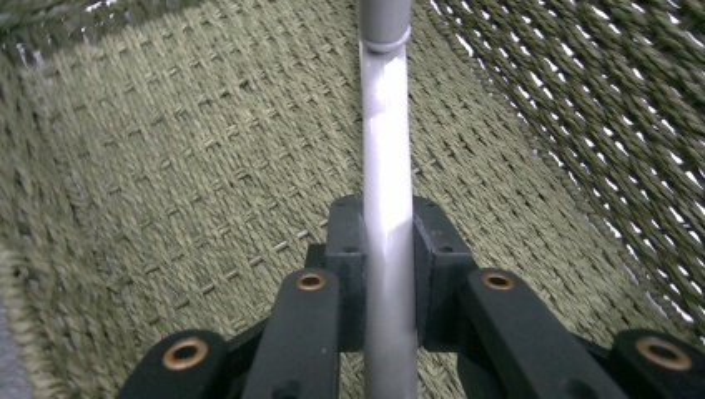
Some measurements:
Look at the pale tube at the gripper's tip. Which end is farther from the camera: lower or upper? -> Upper
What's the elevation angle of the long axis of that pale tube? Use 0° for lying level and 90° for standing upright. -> 8 deg
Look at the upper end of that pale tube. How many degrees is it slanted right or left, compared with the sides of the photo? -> 2 deg left
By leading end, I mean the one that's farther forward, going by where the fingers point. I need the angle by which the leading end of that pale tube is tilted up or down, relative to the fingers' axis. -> 61 deg up
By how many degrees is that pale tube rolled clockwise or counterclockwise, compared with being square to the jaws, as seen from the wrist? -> 1 deg counterclockwise
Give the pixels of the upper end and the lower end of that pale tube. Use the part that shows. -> (x=384, y=42) and (x=395, y=398)
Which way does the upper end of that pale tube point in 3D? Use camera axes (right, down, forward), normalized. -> (-0.01, -0.98, 0.20)
